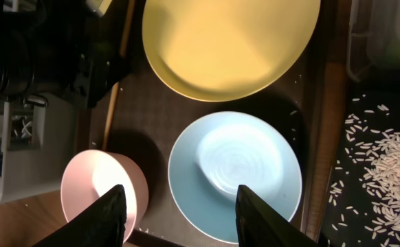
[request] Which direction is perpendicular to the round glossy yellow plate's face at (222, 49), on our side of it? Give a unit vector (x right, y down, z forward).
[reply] x=-0.32, y=0.00, z=-0.95
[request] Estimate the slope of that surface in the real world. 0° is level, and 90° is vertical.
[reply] 1°
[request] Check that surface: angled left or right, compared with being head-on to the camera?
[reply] left
